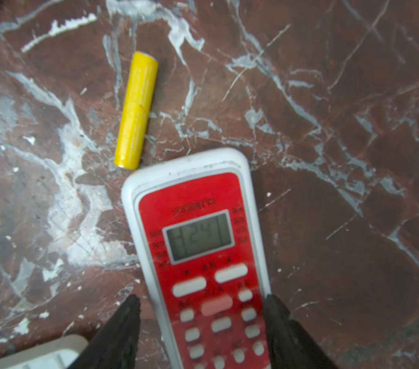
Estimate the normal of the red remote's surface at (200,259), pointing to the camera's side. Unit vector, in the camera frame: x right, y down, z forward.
x=0.16, y=0.15, z=-0.98
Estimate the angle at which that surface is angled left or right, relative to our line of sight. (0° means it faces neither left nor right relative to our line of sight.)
right by 7°
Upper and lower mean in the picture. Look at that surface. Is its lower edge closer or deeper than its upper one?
deeper
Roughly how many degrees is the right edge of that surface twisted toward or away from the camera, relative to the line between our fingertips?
away by 6°
